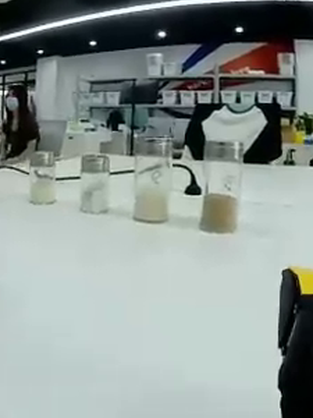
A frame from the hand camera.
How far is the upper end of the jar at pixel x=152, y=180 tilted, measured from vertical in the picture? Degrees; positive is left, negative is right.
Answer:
-1
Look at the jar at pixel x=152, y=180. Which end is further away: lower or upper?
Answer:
Lower.
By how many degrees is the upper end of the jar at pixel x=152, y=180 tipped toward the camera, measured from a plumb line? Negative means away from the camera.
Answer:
-1
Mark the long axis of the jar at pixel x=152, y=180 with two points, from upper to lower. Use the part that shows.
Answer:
x=152, y=138 and x=151, y=222
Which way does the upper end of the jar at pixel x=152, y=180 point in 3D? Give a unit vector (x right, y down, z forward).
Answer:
x=0.02, y=-0.96, z=-0.27
